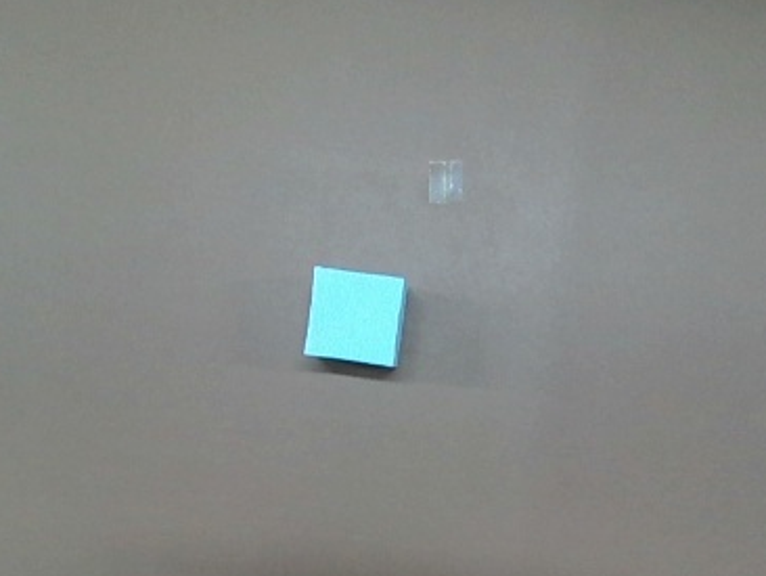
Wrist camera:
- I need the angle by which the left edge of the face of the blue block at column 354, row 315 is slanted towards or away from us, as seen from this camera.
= 2° away
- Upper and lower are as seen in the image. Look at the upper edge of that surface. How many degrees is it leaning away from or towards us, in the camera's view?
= 4° away
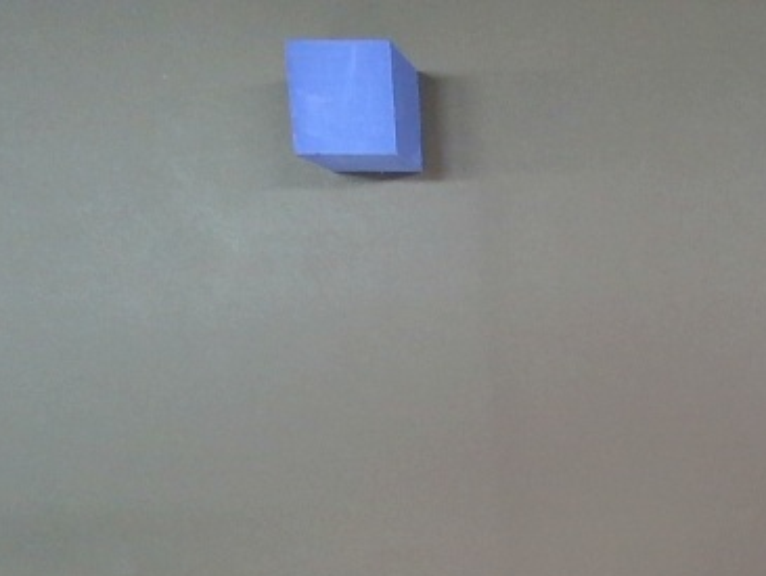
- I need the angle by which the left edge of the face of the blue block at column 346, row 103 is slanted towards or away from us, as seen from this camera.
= 18° away
